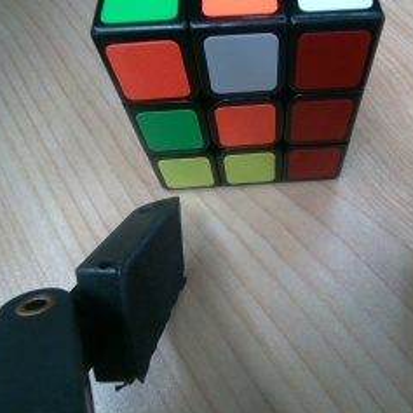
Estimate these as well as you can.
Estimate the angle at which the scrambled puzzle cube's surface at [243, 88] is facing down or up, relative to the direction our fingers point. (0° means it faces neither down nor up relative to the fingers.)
43 degrees down.
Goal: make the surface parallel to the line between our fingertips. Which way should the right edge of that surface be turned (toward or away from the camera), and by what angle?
Turn it 4 degrees toward the camera.
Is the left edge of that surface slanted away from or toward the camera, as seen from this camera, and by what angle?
3 degrees toward.
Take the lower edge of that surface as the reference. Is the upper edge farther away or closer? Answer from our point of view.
Closer.
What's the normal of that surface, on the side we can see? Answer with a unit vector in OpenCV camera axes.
x=-0.01, y=0.87, z=-0.50
